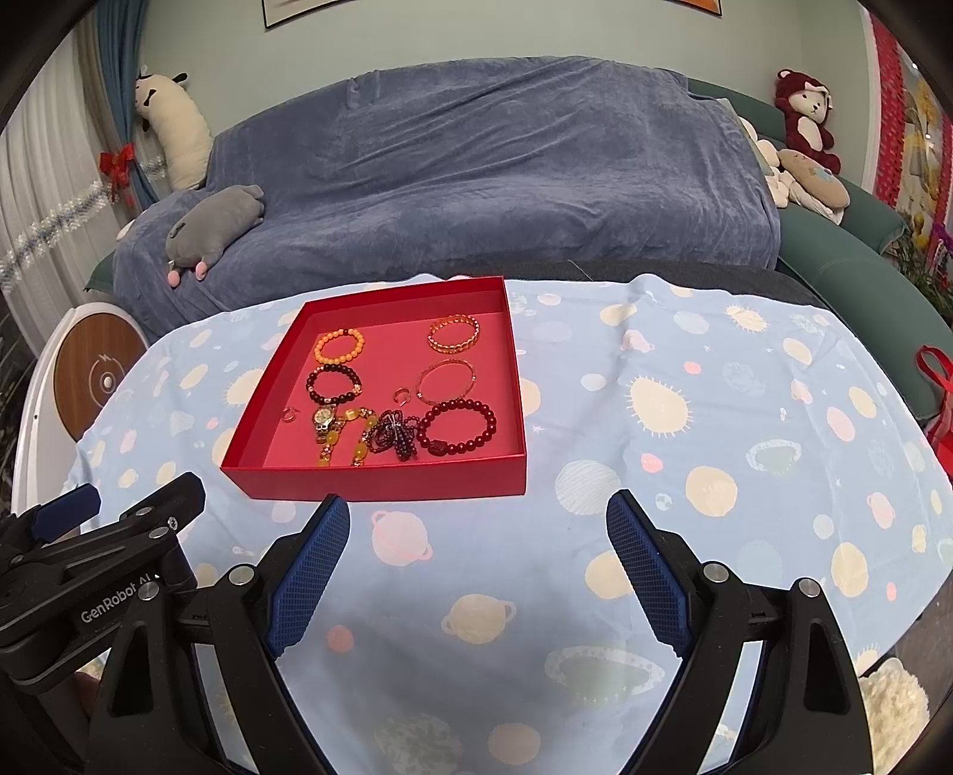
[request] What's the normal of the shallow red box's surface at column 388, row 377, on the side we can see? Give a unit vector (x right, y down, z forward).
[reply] [-0.10, -0.71, -0.70]
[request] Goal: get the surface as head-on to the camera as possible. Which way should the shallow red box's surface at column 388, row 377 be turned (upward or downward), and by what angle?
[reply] Turn it downward by 49 degrees
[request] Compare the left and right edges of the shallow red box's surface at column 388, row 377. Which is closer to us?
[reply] The right edge
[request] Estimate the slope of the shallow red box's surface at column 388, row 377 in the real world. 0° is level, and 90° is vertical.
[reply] 0 degrees
